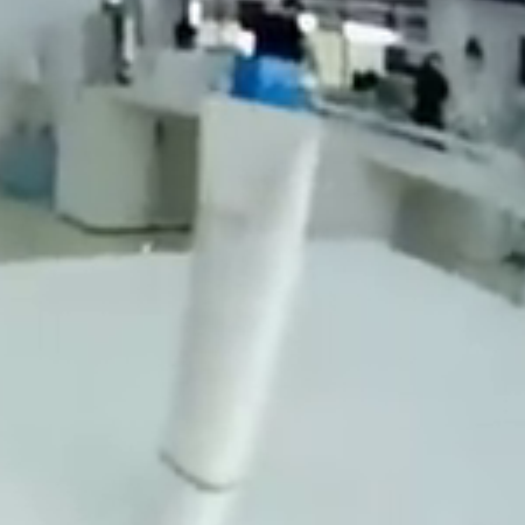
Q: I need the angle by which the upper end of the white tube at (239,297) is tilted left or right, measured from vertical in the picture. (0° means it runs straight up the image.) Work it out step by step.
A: Ends: upper (255,101); lower (197,489)
Result: right by 9°
